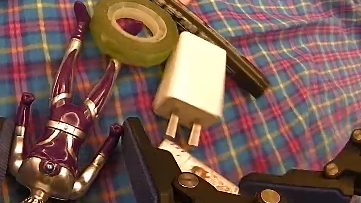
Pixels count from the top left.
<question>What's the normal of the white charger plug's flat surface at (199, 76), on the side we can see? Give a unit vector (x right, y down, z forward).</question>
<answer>x=0.50, y=-0.38, z=-0.78</answer>
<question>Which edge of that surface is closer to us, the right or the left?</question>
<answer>left</answer>
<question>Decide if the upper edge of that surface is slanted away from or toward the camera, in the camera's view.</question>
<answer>away</answer>
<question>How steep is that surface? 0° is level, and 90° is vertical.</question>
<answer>5°</answer>
